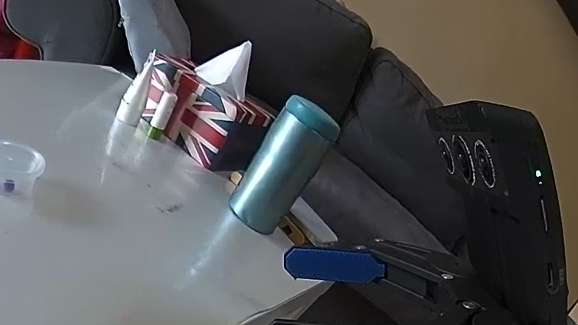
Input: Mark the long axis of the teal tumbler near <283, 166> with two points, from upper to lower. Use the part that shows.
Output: <318, 106> and <246, 226>
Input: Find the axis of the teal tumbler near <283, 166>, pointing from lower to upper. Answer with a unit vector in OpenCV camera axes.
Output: (0.53, -0.81, -0.25)
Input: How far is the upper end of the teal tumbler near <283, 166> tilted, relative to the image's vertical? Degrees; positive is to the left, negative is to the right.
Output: -31
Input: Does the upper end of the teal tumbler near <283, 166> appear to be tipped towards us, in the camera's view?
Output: yes
